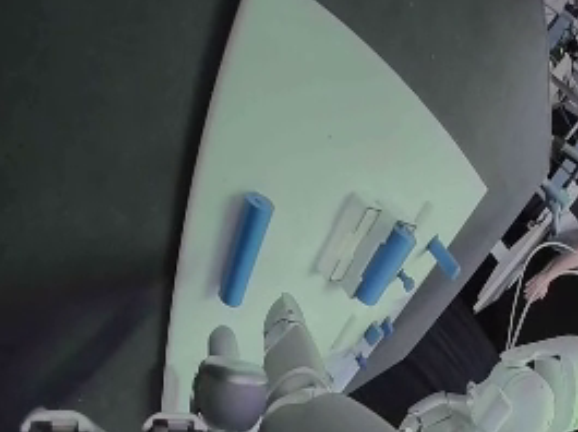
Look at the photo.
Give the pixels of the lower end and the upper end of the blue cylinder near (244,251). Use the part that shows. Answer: (227,305) and (262,196)
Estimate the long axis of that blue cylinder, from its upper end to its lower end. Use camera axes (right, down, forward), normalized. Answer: [-0.41, 0.83, 0.38]
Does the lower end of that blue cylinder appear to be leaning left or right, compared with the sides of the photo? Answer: Left
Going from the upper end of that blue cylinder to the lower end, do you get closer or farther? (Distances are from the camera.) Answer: Farther
